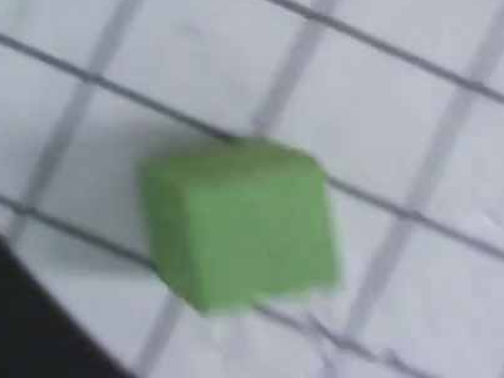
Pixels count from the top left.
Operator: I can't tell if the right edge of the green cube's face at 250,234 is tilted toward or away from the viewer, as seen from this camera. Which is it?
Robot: away
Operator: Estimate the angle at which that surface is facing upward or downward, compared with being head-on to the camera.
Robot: down by 16°
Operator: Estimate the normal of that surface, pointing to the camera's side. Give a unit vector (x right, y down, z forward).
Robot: x=0.37, y=0.22, z=-0.90
